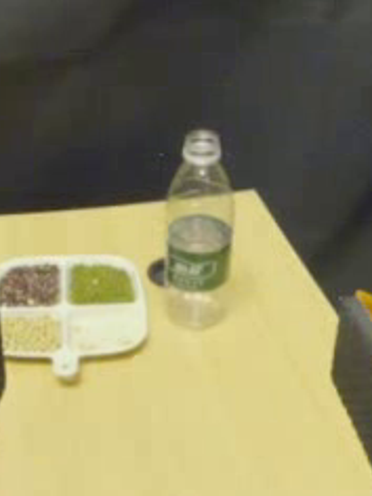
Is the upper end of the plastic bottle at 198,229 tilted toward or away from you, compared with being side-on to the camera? Toward
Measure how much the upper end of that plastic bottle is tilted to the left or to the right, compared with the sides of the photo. Right by 3°
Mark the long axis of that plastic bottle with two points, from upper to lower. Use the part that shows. 204,131 and 192,326
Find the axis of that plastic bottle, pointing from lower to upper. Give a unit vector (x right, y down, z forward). (0.04, -0.86, -0.51)
